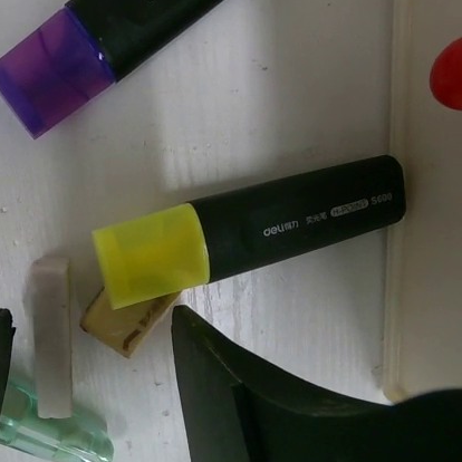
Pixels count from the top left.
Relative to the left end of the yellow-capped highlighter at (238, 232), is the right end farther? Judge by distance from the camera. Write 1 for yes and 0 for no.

1

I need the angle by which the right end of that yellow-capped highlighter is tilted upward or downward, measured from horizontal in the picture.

Up by 17°.

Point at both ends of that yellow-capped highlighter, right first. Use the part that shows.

(406, 182) and (98, 274)

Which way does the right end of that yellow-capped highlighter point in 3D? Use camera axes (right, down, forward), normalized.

(0.89, -0.27, 0.37)

